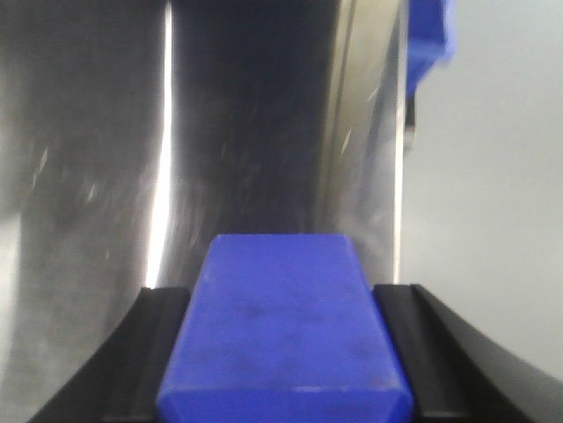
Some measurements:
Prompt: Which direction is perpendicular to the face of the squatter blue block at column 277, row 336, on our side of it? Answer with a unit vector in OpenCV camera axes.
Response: x=-0.02, y=-0.94, z=-0.35

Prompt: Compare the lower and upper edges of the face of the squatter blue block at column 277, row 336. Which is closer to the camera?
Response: Lower.

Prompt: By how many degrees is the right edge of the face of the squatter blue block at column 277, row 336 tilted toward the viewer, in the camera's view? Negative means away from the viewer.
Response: 2

